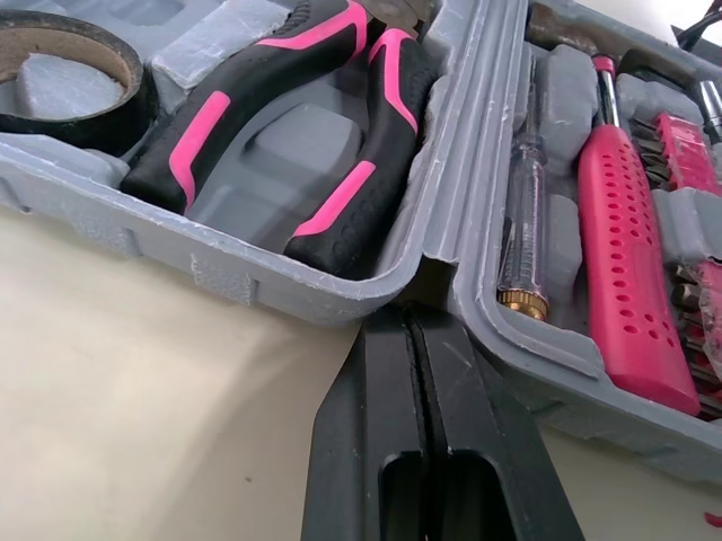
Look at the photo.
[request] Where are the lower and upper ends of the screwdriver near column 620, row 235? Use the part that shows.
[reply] column 646, row 414 and column 593, row 58
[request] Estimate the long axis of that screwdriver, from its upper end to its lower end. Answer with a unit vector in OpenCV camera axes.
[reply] x=-0.28, y=0.72, z=-0.64
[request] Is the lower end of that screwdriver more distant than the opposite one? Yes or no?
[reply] no
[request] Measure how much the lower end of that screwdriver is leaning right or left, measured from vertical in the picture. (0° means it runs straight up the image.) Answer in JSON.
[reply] {"direction": "right", "degrees": 9}
